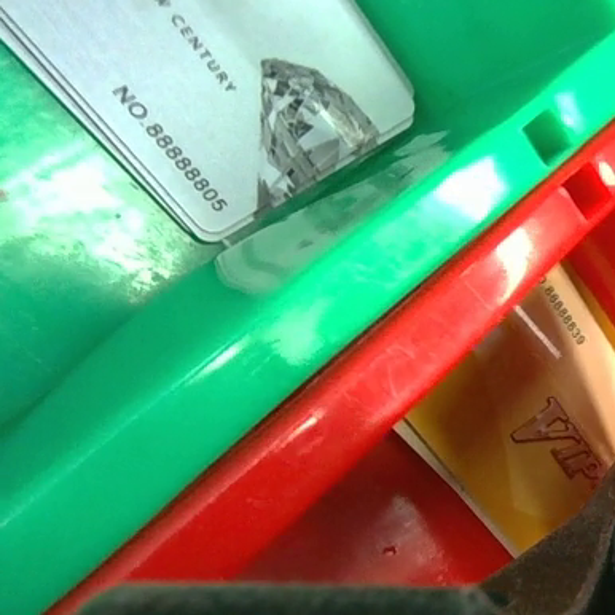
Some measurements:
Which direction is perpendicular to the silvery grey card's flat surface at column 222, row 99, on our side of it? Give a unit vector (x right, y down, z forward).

(0.22, 0.01, -0.97)

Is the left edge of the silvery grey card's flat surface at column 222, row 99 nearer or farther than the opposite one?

nearer

